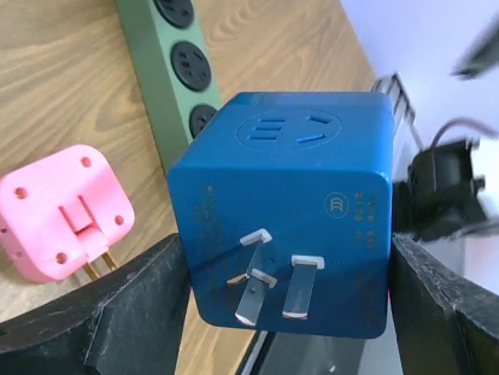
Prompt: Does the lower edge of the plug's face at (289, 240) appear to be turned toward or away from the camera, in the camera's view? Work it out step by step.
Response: Normal (right, down, forward): (-0.25, 0.46, -0.85)
Result: away

